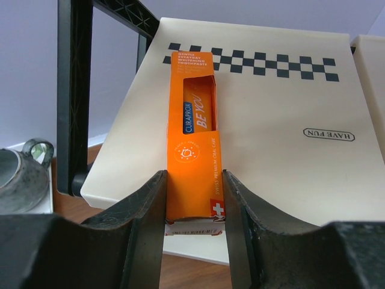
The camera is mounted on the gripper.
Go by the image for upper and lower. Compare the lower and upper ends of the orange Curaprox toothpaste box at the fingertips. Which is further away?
Upper
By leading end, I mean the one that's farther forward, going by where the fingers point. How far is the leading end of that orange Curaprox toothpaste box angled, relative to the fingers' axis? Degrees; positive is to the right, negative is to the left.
-1
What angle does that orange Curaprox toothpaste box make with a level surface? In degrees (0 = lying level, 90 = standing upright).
5°
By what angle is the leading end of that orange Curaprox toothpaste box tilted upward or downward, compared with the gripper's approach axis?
2° up
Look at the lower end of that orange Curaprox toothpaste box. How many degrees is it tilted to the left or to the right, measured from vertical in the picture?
1° right
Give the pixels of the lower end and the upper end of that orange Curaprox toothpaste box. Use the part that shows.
x=194, y=235 and x=192, y=51
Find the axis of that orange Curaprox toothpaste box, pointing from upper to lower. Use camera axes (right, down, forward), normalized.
(0.01, 0.78, -0.63)
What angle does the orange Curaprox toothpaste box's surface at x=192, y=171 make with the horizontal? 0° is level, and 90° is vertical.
1°
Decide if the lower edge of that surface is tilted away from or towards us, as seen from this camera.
Towards
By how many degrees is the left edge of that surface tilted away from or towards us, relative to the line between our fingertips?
0°
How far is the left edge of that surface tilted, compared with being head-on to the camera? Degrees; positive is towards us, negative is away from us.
-1
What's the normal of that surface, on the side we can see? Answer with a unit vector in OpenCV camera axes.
(-0.01, -0.57, -0.82)
